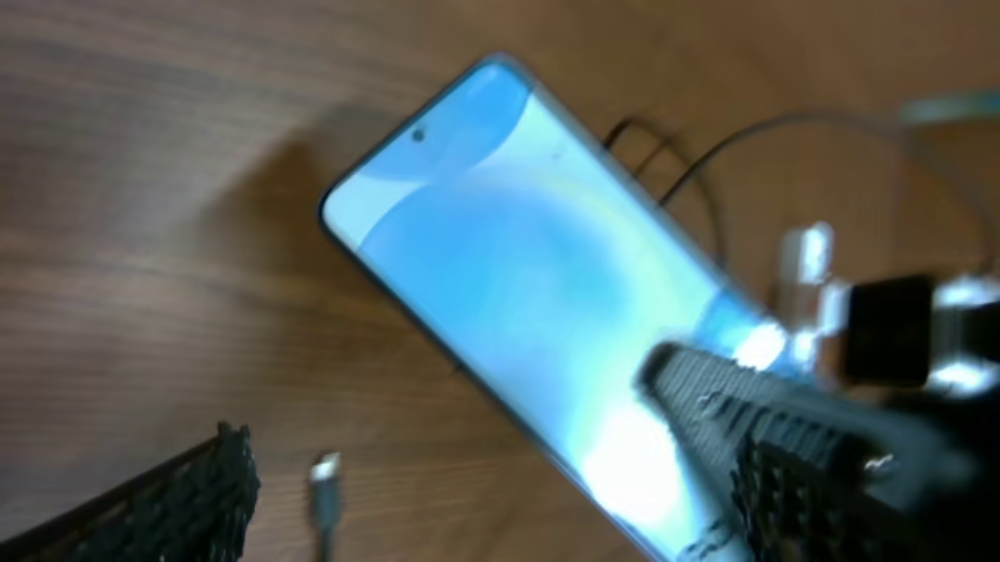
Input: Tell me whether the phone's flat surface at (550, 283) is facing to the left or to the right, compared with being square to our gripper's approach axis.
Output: right
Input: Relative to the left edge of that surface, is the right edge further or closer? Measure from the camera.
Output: further
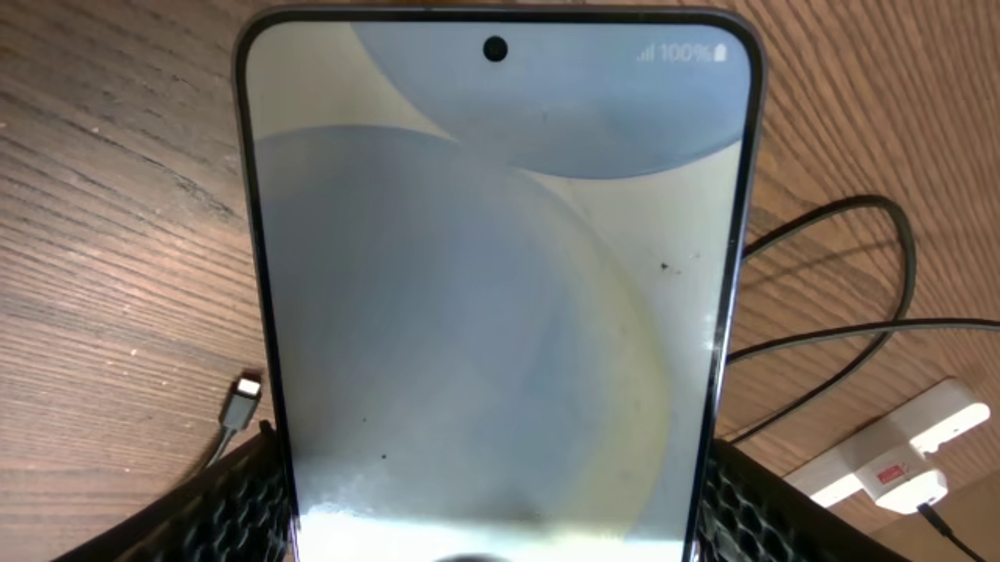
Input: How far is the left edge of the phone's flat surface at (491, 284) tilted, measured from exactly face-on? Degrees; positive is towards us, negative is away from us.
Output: -2
